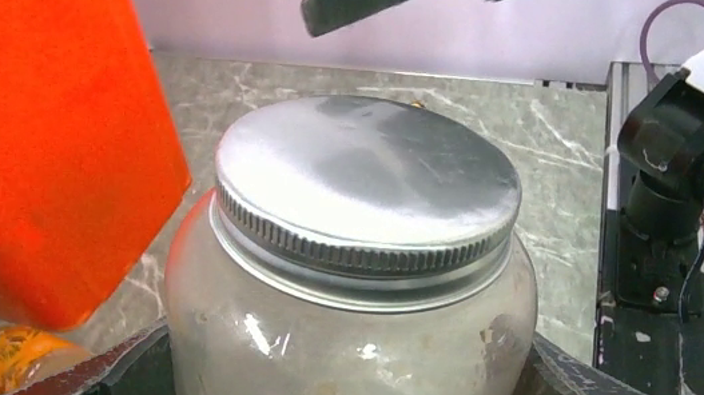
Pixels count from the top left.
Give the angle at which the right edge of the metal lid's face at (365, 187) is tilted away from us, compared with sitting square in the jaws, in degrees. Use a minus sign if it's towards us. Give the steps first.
Normal (right, down, forward): [0.10, -0.84, -0.54]
Line between the fingertips: [1.00, 0.01, -0.04]
Result: 6
